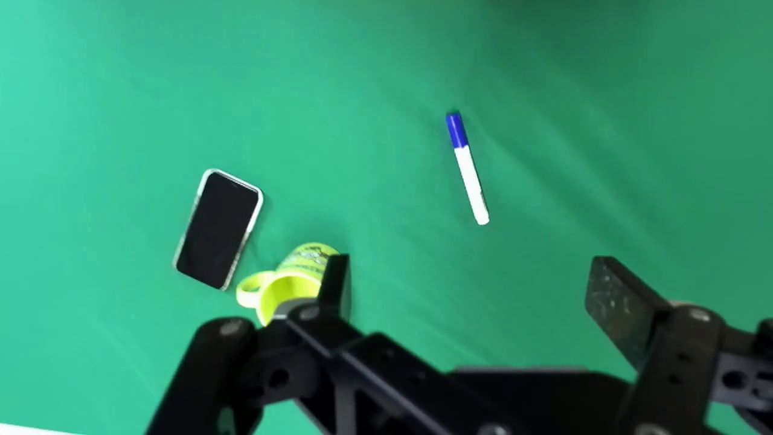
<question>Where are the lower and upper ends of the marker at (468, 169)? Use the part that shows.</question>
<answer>(483, 224) and (452, 113)</answer>
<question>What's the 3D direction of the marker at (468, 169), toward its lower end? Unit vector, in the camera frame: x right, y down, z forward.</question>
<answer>(0.32, 0.90, 0.30)</answer>
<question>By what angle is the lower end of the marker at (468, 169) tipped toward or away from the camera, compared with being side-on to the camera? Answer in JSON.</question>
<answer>{"direction": "away", "degrees": 15}</answer>
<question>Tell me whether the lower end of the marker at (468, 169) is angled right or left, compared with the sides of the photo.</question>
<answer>Right.</answer>
